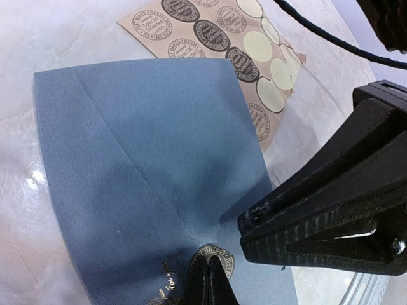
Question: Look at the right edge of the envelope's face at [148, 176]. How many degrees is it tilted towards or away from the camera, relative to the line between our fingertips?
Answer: away from the camera by 29°

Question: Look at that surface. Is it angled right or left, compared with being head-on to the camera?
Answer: right

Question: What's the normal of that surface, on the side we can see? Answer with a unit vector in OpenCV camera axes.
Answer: x=0.47, y=-0.20, z=-0.86

